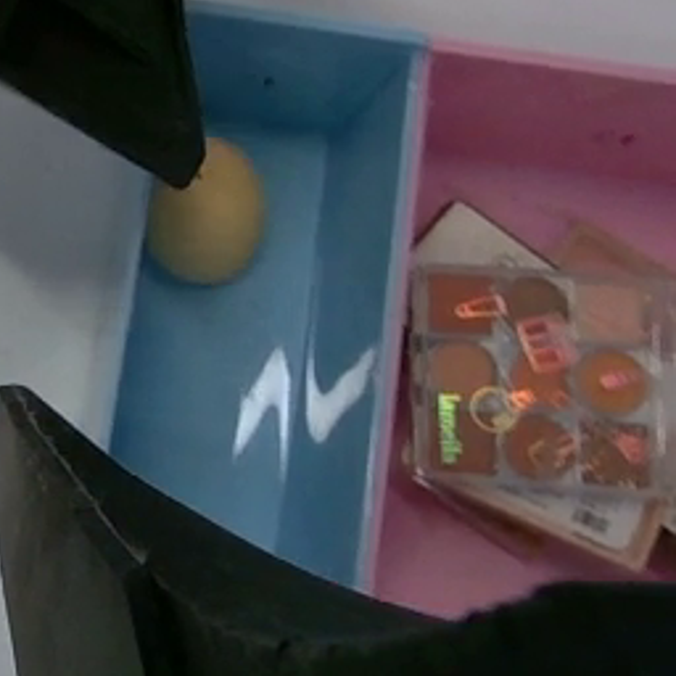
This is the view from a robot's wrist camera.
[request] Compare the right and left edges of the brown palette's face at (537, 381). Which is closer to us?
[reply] Left.
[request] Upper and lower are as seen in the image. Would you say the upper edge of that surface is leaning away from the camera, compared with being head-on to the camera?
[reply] Yes.
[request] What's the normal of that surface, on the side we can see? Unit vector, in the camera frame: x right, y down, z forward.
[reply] [0.29, -0.19, -0.94]
